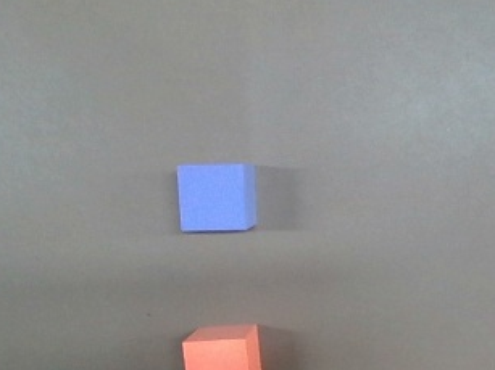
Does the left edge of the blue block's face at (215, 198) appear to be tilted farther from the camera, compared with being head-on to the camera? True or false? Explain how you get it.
Normal (right, down, forward): x=-0.20, y=0.04, z=-0.98
Result: True.
